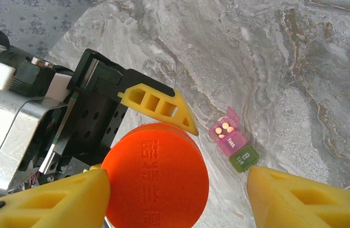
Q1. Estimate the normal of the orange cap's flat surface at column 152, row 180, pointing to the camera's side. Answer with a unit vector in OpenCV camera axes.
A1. x=0.01, y=0.03, z=-1.00

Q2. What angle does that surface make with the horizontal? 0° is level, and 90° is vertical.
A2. 27°.

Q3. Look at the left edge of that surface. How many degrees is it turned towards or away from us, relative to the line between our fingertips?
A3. Towards by 1°.

